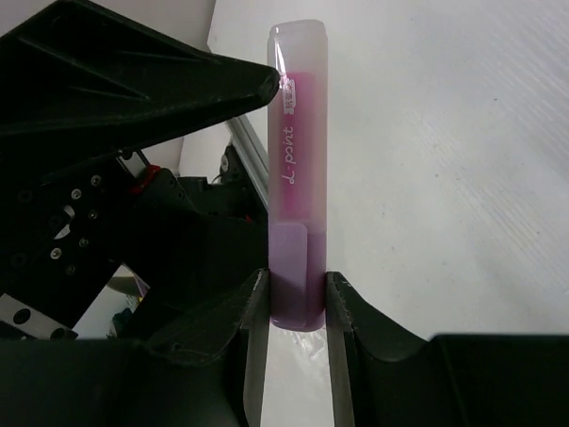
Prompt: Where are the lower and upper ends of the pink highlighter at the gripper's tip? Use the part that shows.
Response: (296,330) and (297,20)

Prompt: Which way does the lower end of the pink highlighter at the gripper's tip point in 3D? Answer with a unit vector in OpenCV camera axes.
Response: (0.00, 1.00, 0.06)

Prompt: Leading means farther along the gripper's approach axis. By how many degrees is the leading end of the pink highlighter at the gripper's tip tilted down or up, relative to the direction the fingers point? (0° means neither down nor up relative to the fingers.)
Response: Up by 46 deg.

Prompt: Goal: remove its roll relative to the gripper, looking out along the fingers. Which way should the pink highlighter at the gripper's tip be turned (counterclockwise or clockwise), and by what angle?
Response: Turn it counterclockwise by 1 deg.

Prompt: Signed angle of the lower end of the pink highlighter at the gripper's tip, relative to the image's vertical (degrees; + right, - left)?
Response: 0

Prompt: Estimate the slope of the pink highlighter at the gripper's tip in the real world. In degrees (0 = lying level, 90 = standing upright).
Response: 5 deg.

